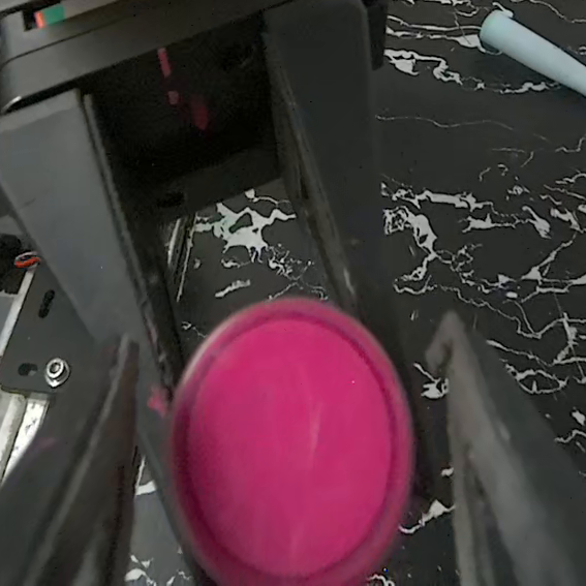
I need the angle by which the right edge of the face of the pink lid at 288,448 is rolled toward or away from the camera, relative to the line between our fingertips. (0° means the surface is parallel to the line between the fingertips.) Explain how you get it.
Normal (right, down, forward): x=-0.05, y=-0.01, z=-1.00
Line between the fingertips: x=1.00, y=0.01, z=0.00
Result: toward the camera by 3°
